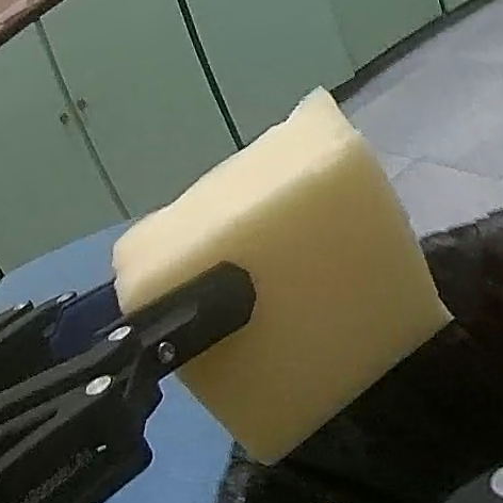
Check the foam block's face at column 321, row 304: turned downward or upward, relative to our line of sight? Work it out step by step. Normal (right, down, forward): [0.19, 0.43, -0.88]
Result: downward
